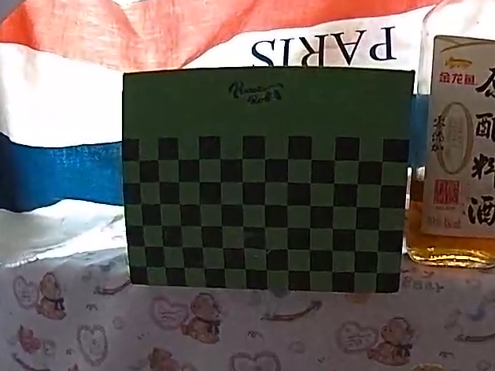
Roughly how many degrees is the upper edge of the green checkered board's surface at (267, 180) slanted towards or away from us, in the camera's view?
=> towards by 10 degrees
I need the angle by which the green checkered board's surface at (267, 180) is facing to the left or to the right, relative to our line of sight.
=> left by 10 degrees
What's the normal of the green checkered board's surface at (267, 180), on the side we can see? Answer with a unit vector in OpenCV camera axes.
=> x=-0.22, y=0.17, z=-0.96
